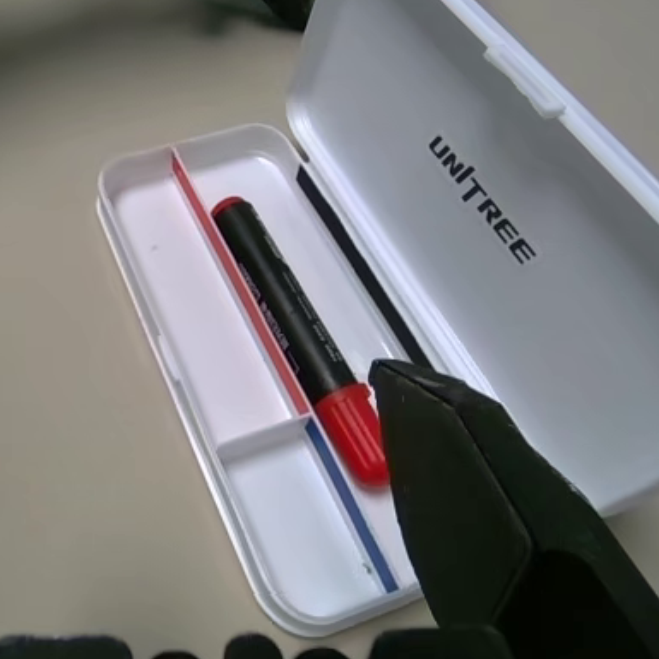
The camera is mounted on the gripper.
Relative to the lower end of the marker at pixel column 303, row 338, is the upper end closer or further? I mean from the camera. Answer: further
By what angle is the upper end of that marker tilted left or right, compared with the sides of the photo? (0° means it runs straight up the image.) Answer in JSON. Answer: {"direction": "left", "degrees": 29}
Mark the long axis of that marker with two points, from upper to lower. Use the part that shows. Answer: column 225, row 199 and column 384, row 485
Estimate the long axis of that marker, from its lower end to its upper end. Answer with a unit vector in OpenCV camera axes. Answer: x=-0.45, y=-0.80, z=0.40
